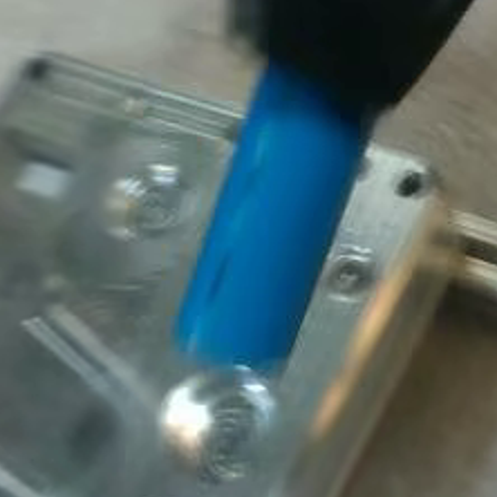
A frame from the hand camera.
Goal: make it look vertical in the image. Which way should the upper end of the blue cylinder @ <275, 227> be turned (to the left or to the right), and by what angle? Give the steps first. Ends: upper <322, 80>; lower <230, 371>
Result: turn it 17 degrees left
